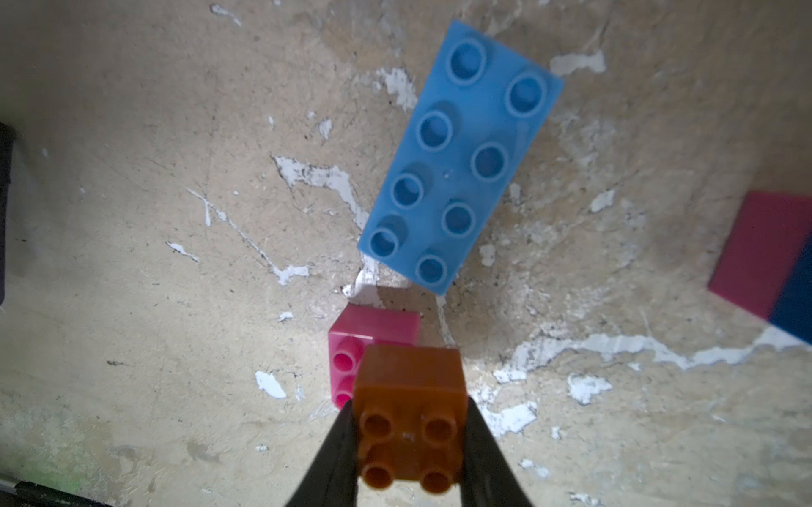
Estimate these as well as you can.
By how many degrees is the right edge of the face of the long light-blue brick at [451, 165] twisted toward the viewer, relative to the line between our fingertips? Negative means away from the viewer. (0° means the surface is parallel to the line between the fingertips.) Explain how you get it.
Normal (right, down, forward): (-0.17, 0.29, -0.94)
Line between the fingertips: (1.00, 0.01, 0.00)
Result: 9
